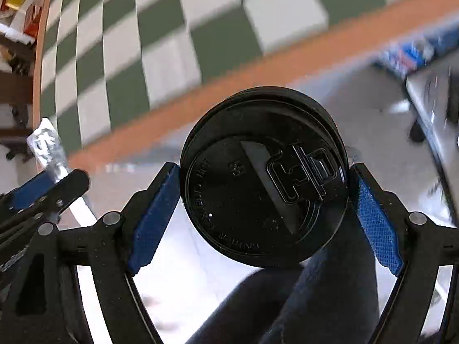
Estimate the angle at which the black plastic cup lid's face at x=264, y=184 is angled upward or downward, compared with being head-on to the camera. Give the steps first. Normal (right, down, forward): [-0.26, 0.20, -0.95]
Result: 15° down
